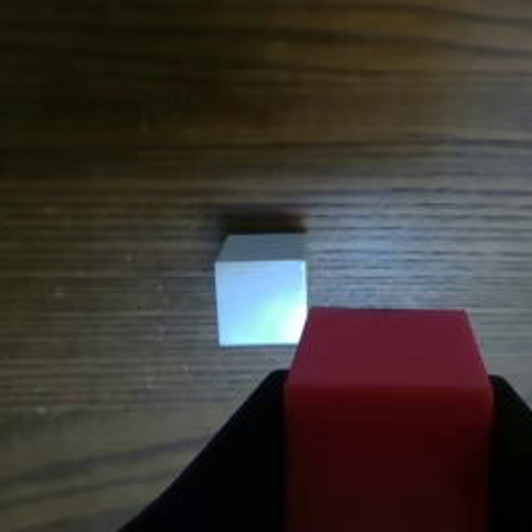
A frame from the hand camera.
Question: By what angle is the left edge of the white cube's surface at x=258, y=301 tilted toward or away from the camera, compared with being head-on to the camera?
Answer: Away by 4 degrees.

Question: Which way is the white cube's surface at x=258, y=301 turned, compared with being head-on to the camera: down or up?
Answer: Down.

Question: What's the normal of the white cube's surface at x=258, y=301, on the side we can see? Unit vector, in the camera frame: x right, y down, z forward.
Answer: (-0.05, 0.20, -0.98)

